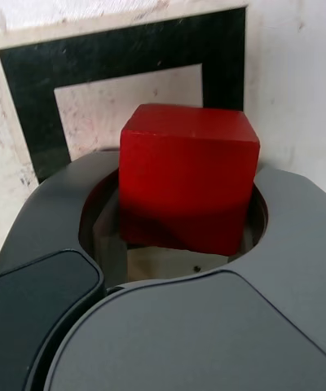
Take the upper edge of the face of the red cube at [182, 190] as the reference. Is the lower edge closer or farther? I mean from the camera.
Farther.
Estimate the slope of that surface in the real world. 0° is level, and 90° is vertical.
16 degrees.
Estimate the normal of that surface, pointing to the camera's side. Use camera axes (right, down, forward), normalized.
[-0.09, 0.38, -0.92]
